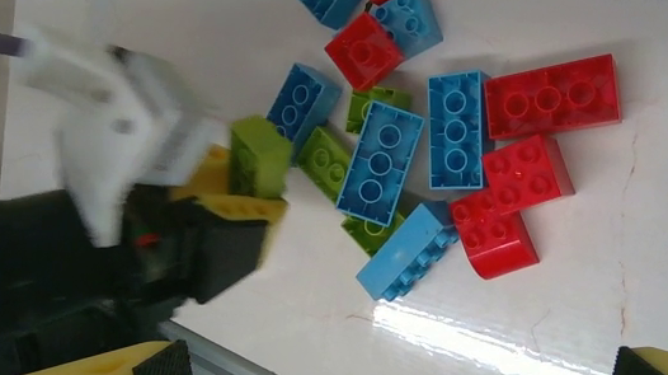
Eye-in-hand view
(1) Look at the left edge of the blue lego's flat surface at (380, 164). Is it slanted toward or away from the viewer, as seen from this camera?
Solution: Away from the viewer.
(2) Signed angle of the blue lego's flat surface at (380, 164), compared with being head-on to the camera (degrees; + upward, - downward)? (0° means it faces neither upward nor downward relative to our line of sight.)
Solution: 7
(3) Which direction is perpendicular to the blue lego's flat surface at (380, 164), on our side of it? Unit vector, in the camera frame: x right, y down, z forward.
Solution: [-0.24, -0.08, -0.97]
